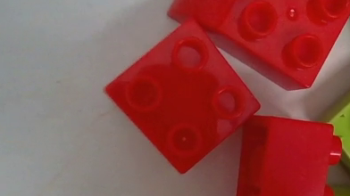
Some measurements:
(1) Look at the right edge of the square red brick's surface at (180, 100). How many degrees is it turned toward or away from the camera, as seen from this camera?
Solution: 2° away from the camera
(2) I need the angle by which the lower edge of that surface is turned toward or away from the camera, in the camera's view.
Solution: 1° away from the camera
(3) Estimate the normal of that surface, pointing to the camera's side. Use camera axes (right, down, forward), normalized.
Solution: [0.02, 0.01, -1.00]
